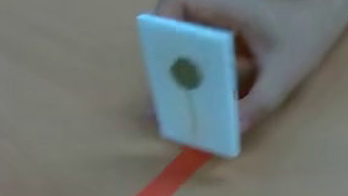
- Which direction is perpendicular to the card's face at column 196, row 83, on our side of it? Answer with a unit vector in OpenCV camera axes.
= (-0.54, 0.42, -0.73)
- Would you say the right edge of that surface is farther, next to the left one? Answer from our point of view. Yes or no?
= No.
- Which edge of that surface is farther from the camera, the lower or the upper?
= The lower edge.
